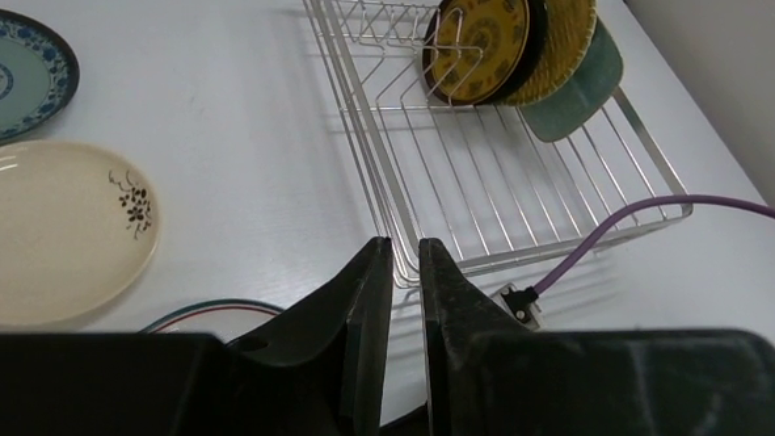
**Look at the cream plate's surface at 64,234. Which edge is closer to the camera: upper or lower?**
Lower.

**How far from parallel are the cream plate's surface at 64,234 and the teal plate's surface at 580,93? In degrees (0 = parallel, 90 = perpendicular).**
76 degrees.

